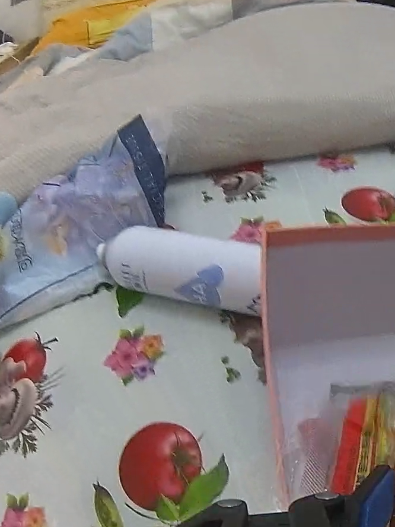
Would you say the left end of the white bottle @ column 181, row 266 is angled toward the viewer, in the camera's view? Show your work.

Ends: left column 96, row 252; right column 268, row 283
Axis, right to left (right, down, forward): [-0.89, -0.18, 0.43]
Result: no

